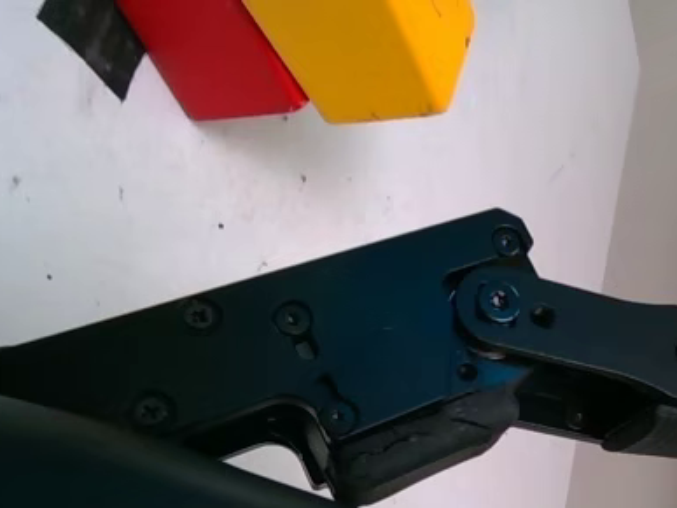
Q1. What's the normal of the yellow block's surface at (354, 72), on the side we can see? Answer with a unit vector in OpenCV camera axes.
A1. (-0.38, 0.78, -0.50)

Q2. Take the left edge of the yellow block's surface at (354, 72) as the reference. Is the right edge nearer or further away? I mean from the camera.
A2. Nearer.

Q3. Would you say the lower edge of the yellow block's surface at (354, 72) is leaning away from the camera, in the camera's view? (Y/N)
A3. Y

